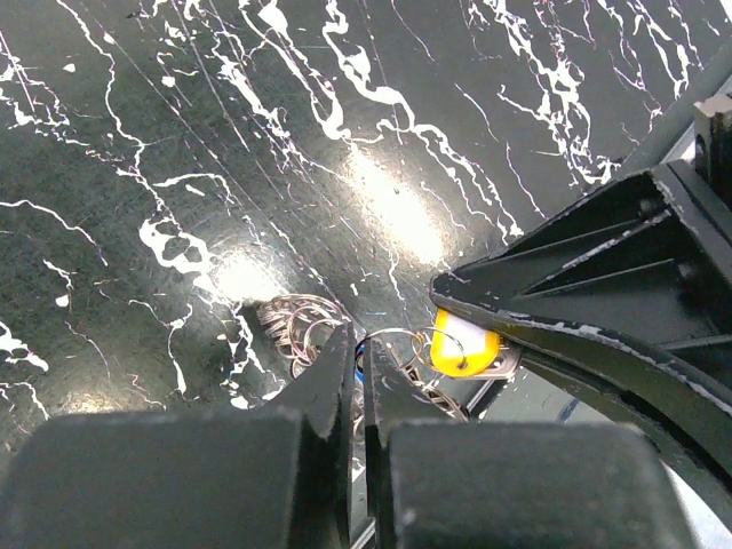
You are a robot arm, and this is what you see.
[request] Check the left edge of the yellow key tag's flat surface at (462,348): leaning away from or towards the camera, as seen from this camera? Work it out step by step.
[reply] Normal (right, down, forward): (-0.43, -0.73, -0.53)
Result: away
